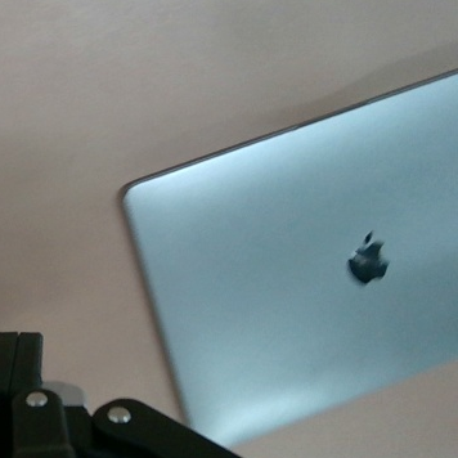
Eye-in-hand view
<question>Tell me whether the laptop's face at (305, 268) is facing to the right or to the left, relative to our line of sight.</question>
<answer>To the right.</answer>
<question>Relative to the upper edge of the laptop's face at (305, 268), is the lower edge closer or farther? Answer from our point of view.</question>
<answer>Farther.</answer>
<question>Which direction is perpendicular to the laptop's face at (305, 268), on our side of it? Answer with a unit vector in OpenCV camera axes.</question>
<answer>(0.43, 0.28, -0.86)</answer>
